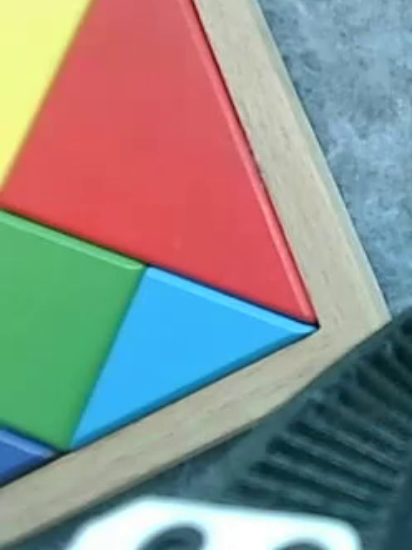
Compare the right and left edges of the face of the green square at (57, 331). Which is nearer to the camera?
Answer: The right edge.
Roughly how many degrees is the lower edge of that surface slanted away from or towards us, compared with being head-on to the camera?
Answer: Towards us by 1°.
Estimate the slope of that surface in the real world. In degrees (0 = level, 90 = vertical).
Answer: 1°.
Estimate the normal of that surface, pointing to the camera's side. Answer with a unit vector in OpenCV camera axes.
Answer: x=-0.46, y=-0.06, z=-0.89
